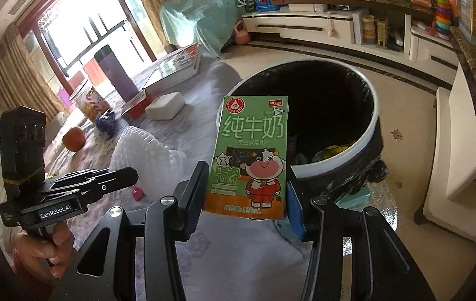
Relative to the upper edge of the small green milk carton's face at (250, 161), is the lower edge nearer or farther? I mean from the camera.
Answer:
Nearer.
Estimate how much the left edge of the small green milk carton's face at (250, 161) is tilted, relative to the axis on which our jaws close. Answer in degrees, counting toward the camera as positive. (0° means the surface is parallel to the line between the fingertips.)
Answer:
-11
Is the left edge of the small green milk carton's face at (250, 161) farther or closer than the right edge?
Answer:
Farther.
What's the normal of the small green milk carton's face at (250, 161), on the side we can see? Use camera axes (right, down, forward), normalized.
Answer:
[-0.20, -0.35, -0.92]
